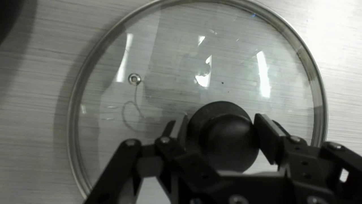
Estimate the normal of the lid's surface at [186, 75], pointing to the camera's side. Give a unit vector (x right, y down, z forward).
(0.16, 0.11, -0.98)
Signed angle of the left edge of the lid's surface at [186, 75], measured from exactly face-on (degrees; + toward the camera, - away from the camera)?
11
